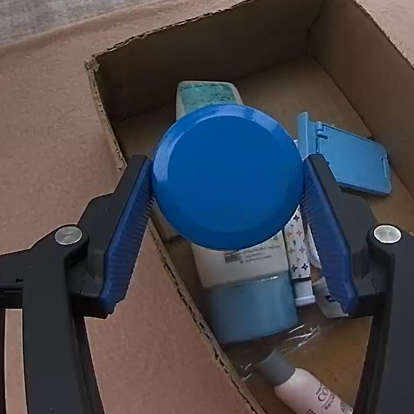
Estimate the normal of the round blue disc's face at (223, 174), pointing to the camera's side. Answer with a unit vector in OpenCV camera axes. [0.01, -0.02, -1.00]
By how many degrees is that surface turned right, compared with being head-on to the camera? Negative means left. 3
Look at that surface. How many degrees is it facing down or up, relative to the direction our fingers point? up by 38 degrees
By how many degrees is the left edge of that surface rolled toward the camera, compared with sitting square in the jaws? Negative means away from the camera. 3
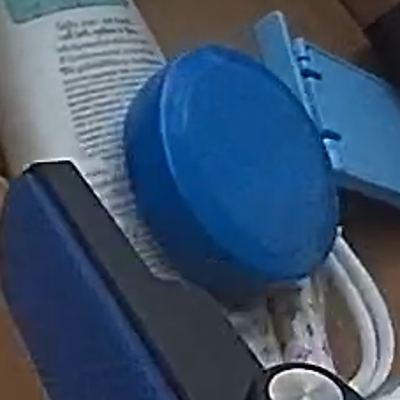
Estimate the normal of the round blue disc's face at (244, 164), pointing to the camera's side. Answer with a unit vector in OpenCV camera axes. [0.65, -0.38, -0.66]
